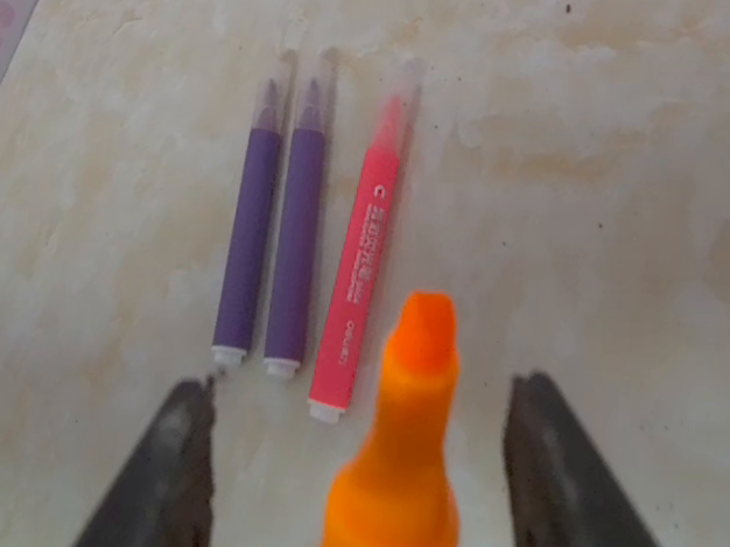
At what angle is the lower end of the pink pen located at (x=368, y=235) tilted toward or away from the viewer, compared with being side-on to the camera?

toward the viewer by 12°

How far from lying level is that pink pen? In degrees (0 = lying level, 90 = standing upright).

3°

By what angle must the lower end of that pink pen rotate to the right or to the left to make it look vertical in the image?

turn it to the right by 14°

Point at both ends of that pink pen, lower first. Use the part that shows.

(x=323, y=420) and (x=408, y=71)

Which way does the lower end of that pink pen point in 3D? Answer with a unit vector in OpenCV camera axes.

x=-0.26, y=0.95, z=-0.15

